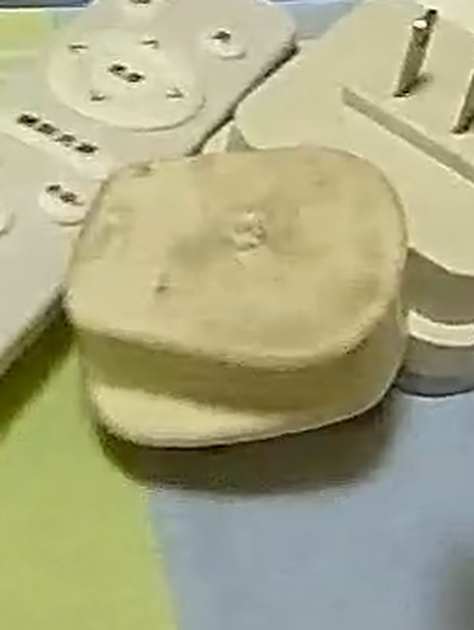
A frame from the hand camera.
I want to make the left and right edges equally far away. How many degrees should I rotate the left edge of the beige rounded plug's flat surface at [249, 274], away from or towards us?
turn it 3° towards us
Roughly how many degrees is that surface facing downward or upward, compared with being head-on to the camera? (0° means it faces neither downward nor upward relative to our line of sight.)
40° up
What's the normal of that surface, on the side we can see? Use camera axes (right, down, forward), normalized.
[-0.05, -0.62, -0.79]
